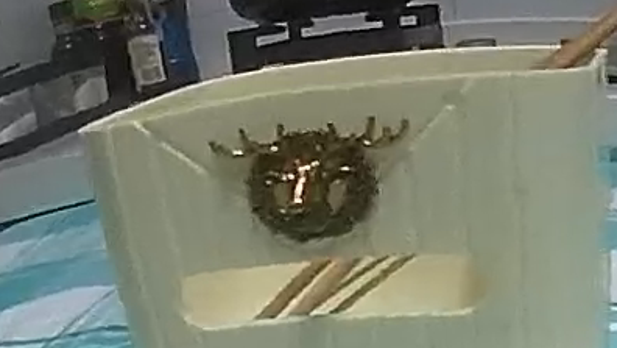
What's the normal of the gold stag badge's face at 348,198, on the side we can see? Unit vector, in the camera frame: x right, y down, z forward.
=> [-0.30, 0.18, -0.94]
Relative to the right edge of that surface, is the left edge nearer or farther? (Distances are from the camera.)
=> farther
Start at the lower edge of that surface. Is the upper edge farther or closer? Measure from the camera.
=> closer
